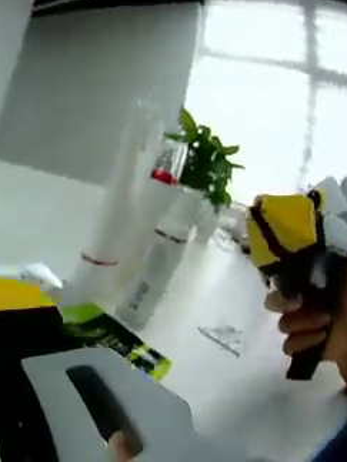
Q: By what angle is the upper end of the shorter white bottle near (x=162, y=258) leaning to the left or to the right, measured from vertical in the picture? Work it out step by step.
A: Ends: upper (x=190, y=189); lower (x=125, y=324)
Result: 26 degrees to the right.
